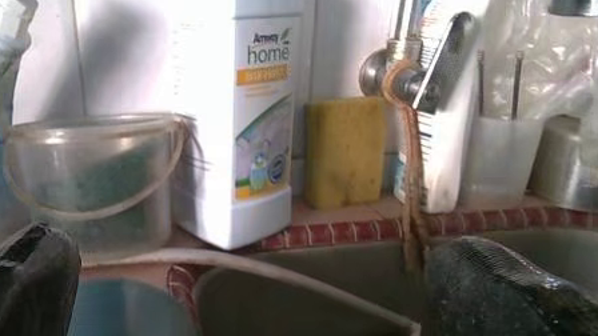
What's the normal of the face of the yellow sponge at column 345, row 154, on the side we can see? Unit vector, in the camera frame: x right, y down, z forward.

x=0.37, y=0.24, z=-0.90

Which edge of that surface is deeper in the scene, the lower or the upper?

lower

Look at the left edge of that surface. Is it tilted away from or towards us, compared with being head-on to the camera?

towards

